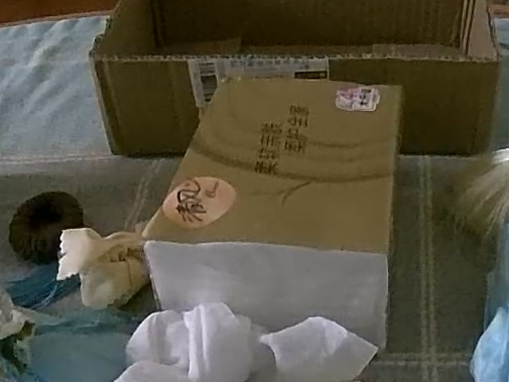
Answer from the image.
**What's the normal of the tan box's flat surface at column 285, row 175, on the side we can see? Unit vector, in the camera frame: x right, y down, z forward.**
[-0.08, -0.79, -0.61]

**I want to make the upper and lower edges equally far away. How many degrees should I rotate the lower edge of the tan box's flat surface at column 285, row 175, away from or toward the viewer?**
turn it 54 deg away from the viewer

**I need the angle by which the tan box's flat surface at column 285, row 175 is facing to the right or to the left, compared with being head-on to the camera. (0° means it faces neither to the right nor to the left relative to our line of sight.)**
4 deg left

